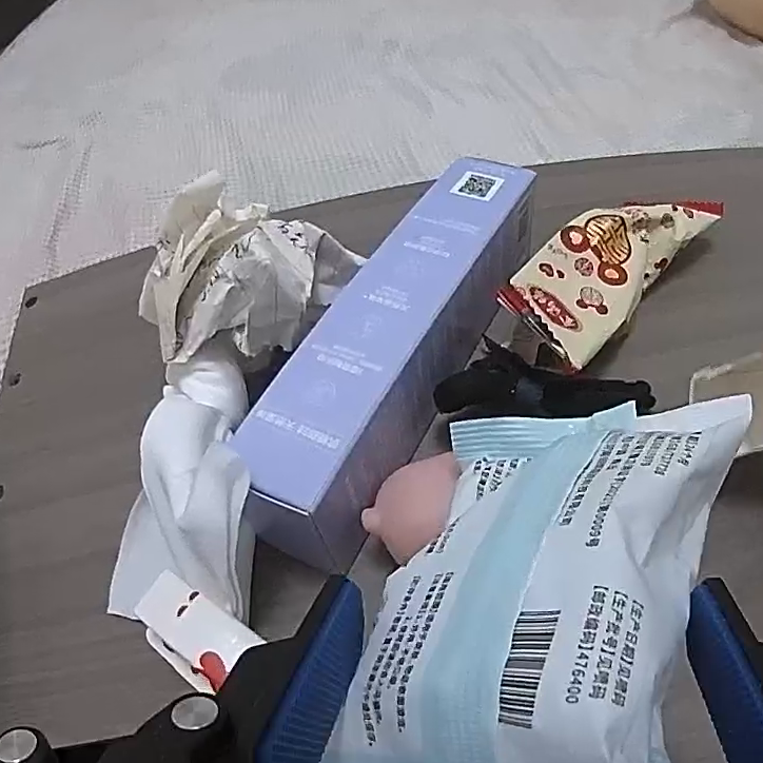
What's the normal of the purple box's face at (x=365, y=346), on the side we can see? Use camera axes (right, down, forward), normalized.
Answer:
x=-0.10, y=-0.61, z=-0.79
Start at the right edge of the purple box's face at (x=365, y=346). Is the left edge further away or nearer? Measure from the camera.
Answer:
further away
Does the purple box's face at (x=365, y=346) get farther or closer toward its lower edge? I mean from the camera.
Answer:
closer
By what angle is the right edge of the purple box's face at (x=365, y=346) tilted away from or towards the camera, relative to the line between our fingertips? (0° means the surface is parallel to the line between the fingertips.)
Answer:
4° away
